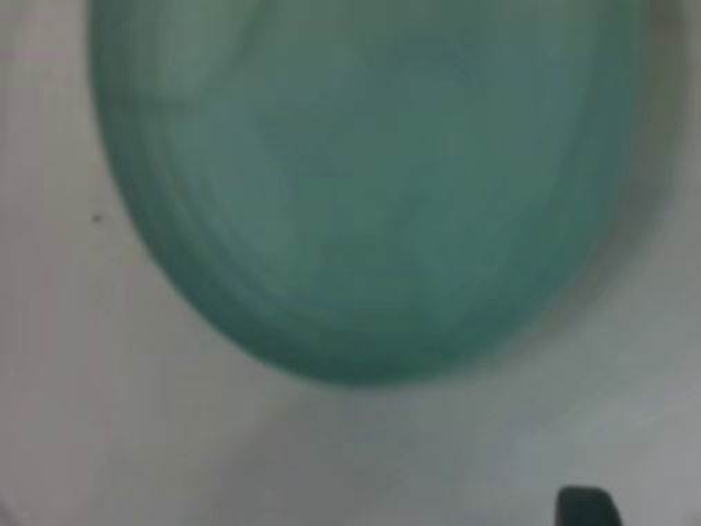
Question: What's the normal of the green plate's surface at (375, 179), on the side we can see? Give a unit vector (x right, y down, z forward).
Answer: (-0.48, -0.12, -0.87)

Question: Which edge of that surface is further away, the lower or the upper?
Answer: upper

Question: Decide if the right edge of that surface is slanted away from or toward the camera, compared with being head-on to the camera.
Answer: toward

